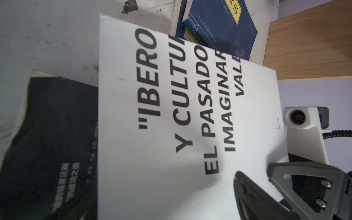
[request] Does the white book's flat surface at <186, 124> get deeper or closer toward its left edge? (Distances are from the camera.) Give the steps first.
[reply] Normal (right, down, forward): (0.51, -0.12, -0.85)
Result: Closer.
